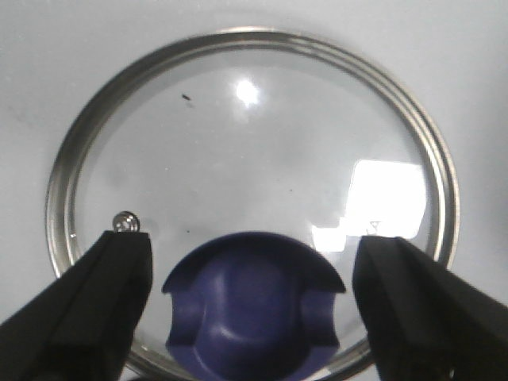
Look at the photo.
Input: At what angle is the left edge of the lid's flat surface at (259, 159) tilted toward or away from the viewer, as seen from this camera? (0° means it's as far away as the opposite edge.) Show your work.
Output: Normal (right, down, forward): [0.02, 0.36, -0.93]
Result: 2° toward
